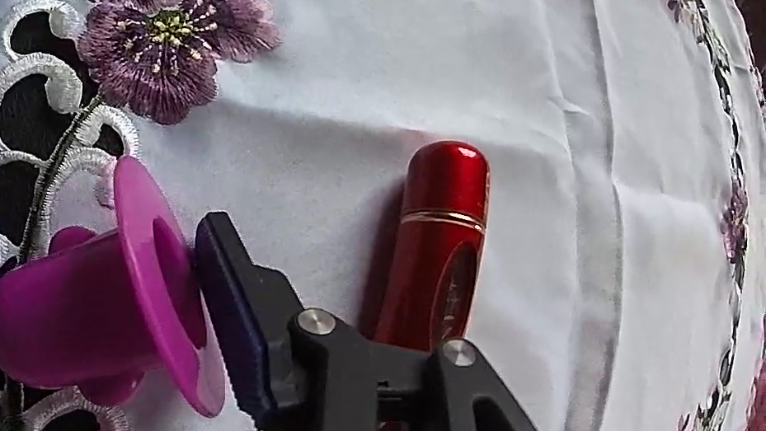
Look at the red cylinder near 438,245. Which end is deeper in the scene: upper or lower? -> upper
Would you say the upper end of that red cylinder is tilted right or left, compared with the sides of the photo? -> right
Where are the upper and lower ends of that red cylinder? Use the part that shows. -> 451,140 and 414,349
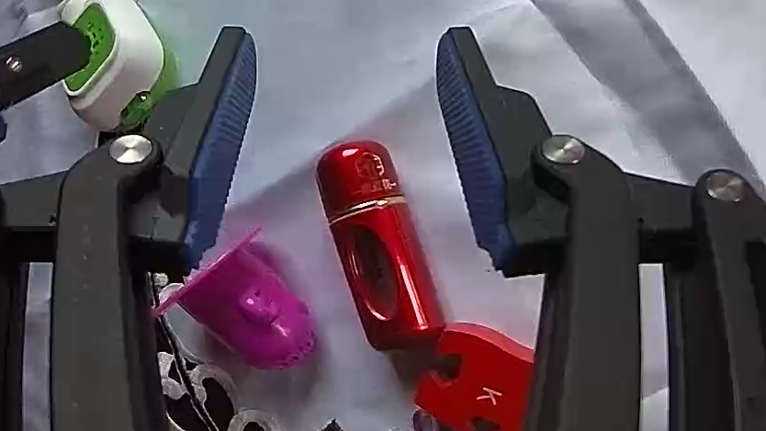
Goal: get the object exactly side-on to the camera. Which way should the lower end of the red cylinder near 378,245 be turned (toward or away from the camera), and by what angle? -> turn it away from the camera by 5°
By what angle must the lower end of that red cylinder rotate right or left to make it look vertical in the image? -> turn it left by 16°
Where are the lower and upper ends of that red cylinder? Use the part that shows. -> 408,347 and 348,142
